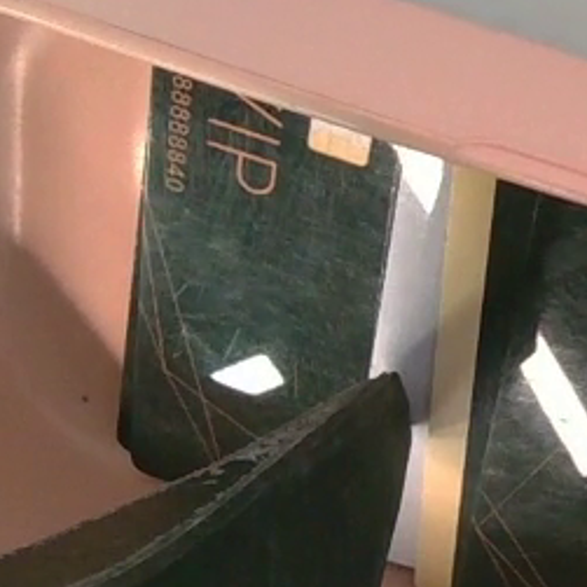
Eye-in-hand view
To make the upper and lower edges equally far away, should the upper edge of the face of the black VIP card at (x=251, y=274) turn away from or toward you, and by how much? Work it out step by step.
Normal (right, down, forward): [-0.43, 0.47, -0.77]
Result: Turn it 31° away from me.
